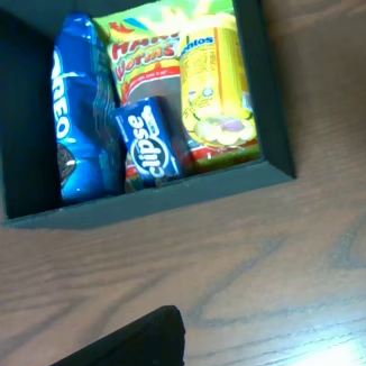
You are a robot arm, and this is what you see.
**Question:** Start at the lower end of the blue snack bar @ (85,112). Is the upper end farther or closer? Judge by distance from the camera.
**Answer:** Farther

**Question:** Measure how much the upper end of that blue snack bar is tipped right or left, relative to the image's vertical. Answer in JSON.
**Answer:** {"direction": "left", "degrees": 5}

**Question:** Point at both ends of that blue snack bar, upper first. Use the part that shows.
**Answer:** (76,12) and (94,203)

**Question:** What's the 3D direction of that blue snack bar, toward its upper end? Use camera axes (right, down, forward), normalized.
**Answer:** [-0.11, -0.96, 0.26]

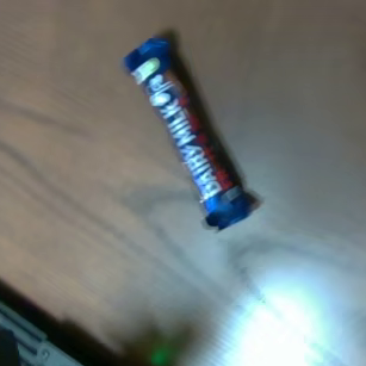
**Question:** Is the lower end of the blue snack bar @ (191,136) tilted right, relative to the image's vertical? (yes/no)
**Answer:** Yes

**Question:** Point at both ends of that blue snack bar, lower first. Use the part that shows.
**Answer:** (237,222) and (140,44)

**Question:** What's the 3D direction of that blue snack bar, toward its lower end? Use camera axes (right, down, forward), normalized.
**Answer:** [0.48, 0.88, -0.04]

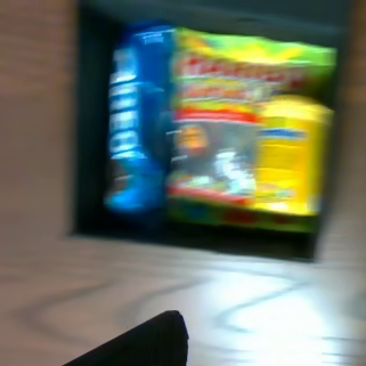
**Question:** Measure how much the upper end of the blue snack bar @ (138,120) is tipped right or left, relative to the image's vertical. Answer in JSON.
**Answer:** {"direction": "right", "degrees": 3}

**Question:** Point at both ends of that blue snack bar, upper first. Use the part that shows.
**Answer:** (143,19) and (134,214)

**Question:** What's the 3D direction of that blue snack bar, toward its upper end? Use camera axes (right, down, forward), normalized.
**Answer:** [0.06, -1.00, -0.05]

